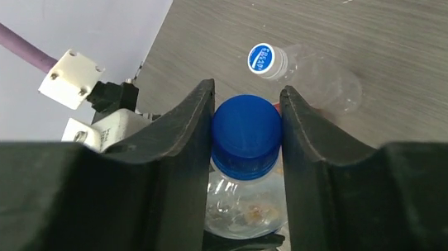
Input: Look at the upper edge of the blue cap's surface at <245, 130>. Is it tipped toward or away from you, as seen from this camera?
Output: away
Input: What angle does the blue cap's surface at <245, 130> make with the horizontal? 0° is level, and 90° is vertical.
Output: 42°
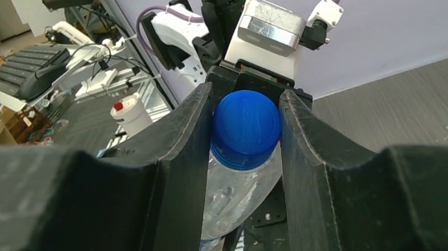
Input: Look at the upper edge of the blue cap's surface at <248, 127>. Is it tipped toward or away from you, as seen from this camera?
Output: away
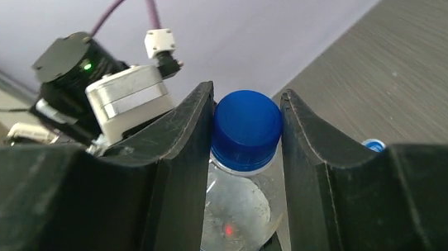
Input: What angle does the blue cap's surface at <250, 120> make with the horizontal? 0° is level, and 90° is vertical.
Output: 49°
